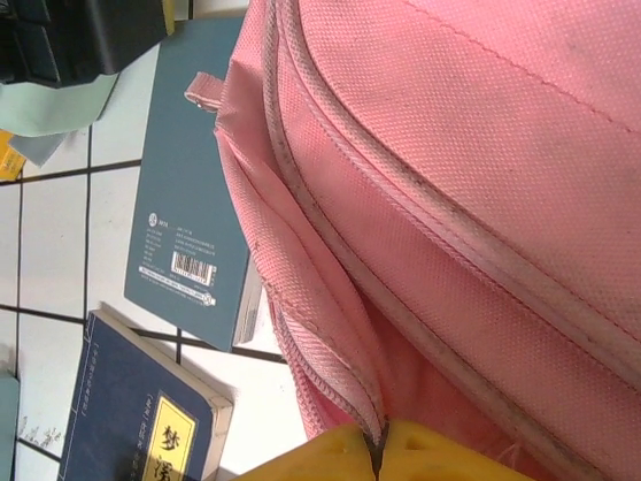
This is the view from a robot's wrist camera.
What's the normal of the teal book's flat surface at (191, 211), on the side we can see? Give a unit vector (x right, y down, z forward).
[-0.60, -0.08, -0.80]
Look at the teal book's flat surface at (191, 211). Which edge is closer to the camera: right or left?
Right.
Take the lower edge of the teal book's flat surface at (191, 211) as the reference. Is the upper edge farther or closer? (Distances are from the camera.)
Farther.
